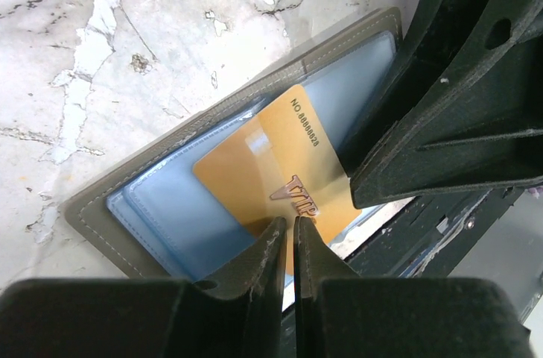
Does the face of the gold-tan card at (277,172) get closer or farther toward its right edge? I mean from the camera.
farther
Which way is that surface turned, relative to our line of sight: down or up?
down
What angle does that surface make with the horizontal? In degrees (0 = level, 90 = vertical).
7 degrees
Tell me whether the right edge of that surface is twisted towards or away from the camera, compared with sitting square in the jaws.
away
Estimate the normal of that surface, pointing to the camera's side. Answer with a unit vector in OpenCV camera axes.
[0.43, 0.29, -0.85]
